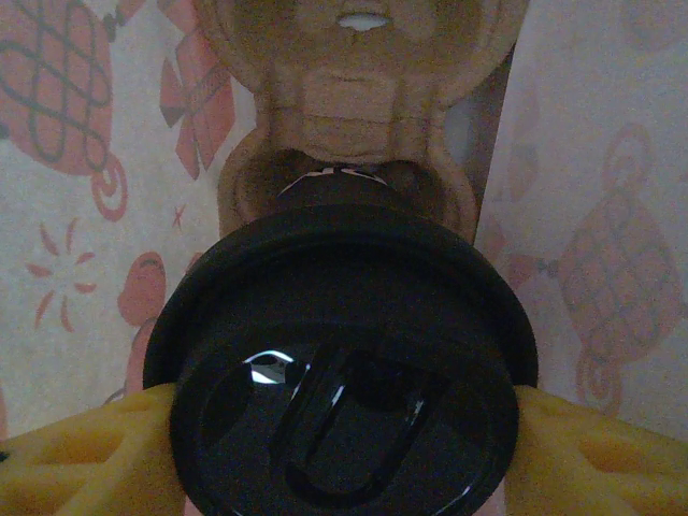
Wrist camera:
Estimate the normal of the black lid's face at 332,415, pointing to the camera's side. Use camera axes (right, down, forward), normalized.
[0.03, 0.42, -0.91]
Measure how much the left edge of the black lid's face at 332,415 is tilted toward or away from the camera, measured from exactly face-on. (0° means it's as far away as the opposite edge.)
Toward the camera by 1°.
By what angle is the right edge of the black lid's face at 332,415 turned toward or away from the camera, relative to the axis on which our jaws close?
Away from the camera by 2°.
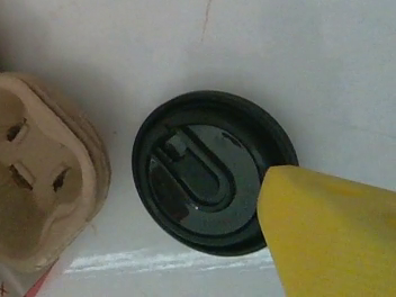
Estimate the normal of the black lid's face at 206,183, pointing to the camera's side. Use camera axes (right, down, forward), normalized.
[-0.26, 0.23, -0.94]
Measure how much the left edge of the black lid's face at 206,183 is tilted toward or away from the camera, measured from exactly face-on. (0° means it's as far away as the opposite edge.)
Away from the camera by 15°.
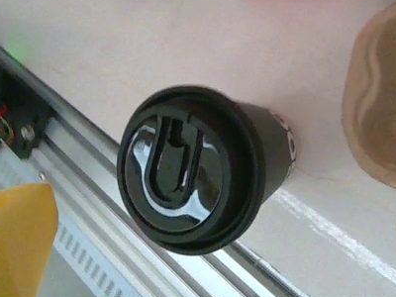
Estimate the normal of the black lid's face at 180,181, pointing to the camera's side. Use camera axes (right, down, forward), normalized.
[-0.50, 0.06, -0.86]
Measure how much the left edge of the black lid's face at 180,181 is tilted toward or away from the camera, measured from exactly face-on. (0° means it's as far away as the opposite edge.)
Away from the camera by 33°.
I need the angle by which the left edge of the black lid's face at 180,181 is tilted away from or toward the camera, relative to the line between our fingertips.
Away from the camera by 26°.
